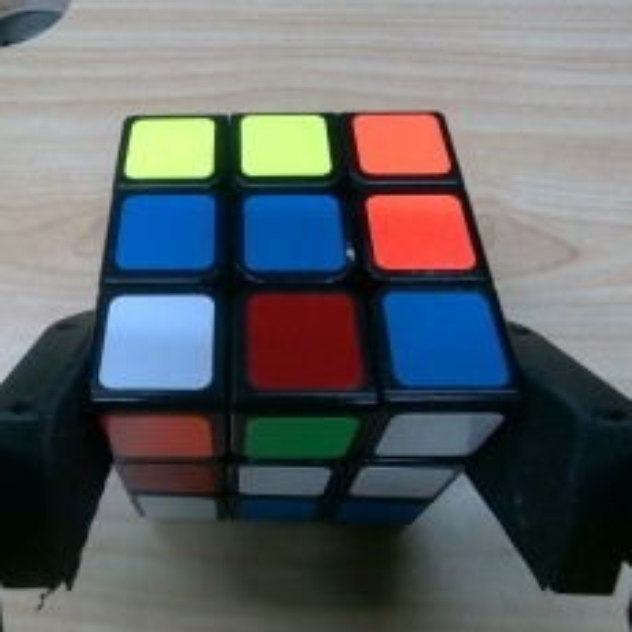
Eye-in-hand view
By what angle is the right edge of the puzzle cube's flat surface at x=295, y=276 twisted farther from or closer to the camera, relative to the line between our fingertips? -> Closer by 2°.
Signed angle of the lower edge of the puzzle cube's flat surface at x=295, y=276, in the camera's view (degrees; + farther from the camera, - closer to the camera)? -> -33
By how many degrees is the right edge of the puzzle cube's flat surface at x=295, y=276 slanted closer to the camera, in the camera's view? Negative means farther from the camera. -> -5
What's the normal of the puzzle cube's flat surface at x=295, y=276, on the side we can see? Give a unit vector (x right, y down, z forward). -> [0.10, -0.49, -0.87]
